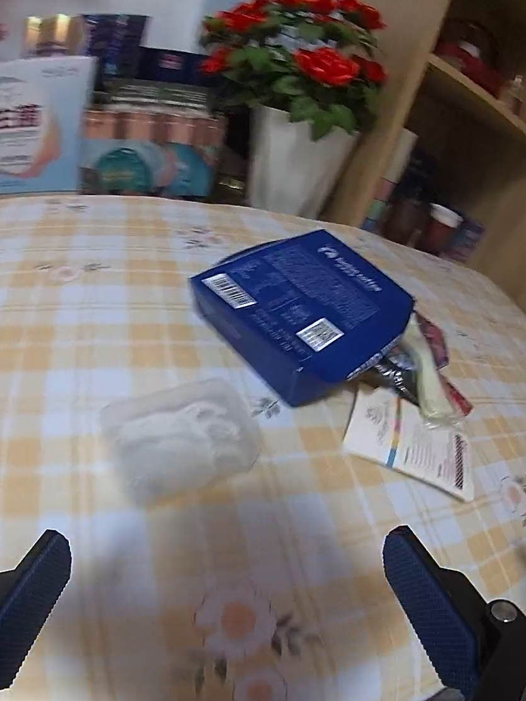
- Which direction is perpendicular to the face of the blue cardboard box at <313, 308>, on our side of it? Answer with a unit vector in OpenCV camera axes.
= (0.16, -0.61, -0.78)
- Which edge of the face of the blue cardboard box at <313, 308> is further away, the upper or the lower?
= upper
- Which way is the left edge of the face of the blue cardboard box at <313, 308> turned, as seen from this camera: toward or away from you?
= toward
